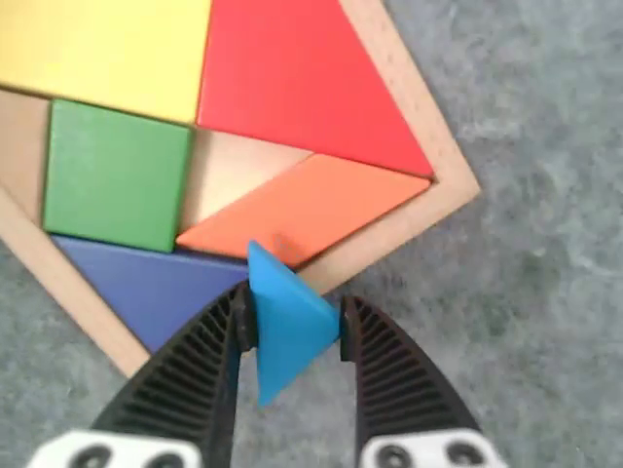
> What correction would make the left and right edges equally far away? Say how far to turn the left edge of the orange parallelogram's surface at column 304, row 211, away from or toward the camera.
Turn it away from the camera by 2 degrees.
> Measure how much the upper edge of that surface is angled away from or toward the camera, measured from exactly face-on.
Toward by 11 degrees.
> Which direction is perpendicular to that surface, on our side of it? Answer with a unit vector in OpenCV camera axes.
[0.04, 0.24, -0.97]
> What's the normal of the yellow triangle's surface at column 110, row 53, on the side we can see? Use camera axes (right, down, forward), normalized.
[0.06, 0.25, -0.97]
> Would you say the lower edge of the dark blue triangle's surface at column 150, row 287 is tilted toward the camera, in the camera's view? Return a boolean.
False
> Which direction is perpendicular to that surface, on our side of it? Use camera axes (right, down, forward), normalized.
[0.07, 0.24, -0.97]
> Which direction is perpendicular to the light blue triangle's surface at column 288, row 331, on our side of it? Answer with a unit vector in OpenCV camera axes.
[-0.24, 0.30, -0.92]
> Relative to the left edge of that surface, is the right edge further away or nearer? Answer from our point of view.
Nearer.
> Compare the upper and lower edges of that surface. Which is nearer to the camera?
Upper.
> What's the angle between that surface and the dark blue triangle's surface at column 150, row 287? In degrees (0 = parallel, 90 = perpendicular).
18 degrees.
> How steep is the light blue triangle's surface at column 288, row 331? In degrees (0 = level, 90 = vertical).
18 degrees.
